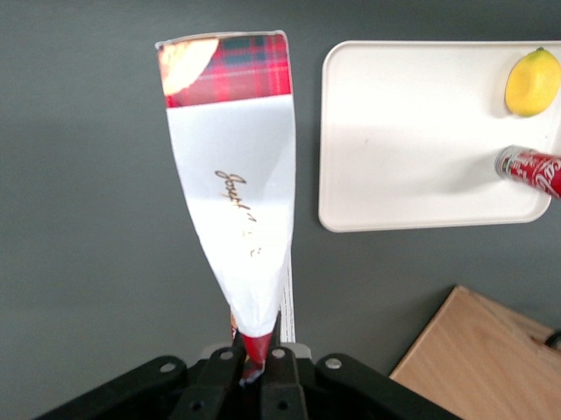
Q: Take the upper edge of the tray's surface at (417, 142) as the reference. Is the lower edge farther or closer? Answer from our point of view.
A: farther
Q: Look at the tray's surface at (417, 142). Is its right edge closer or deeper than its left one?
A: deeper
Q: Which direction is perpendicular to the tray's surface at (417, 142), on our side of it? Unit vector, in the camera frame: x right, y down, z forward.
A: (0.09, 0.35, -0.93)
